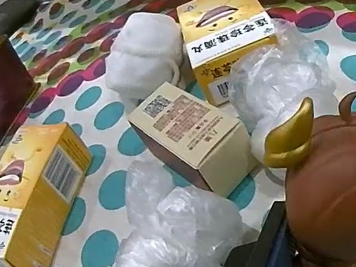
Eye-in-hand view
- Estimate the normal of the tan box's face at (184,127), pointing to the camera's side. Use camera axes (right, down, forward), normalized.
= [-0.43, -0.64, -0.64]
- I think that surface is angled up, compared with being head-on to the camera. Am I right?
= yes
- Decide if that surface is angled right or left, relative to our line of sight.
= left
